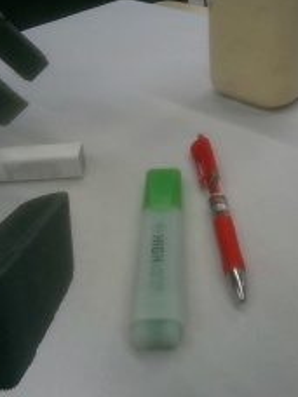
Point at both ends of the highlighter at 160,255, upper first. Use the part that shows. 163,169 and 157,347
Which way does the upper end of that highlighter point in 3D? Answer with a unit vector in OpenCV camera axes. [0.05, -0.65, 0.76]
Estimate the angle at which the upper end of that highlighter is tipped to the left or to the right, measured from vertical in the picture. right by 2°
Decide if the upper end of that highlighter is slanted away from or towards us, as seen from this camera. away
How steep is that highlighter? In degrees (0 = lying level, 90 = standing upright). 1°
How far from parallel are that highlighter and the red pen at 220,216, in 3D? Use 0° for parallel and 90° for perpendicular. 5°
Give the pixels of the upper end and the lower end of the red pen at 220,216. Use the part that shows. 198,135 and 244,301
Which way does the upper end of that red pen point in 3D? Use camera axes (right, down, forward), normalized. [-0.04, -0.65, 0.76]
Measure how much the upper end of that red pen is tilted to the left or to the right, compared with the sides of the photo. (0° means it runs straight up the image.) left by 15°
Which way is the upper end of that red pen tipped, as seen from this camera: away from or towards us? away
